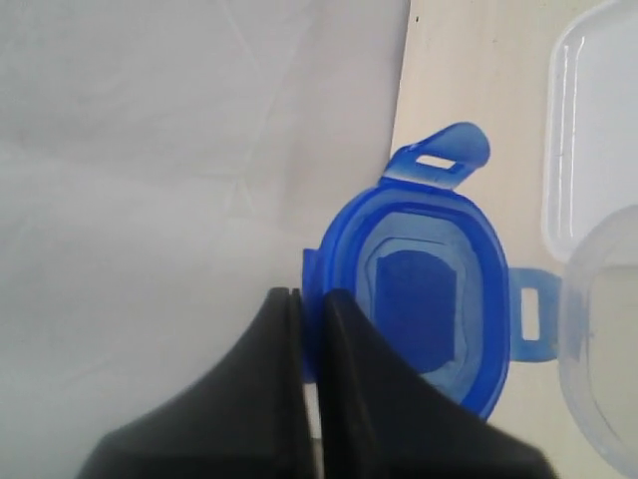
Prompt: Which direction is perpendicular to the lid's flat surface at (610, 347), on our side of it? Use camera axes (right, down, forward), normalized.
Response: x=-0.91, y=-0.17, z=-0.39

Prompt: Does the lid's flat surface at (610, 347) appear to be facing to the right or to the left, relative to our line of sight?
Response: left

